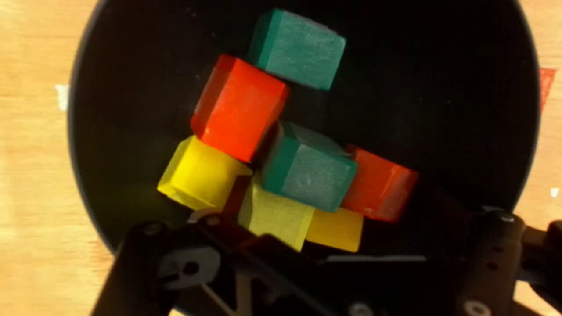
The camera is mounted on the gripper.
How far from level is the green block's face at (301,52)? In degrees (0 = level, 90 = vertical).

5°

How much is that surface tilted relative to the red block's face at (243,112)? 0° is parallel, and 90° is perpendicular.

7°

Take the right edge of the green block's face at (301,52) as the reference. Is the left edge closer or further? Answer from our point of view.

closer

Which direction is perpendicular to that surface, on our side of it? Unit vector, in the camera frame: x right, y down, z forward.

[0.12, 0.28, -0.95]

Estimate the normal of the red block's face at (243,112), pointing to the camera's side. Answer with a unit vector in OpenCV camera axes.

[0.23, 0.26, -0.94]

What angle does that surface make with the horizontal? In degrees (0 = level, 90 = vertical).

11°

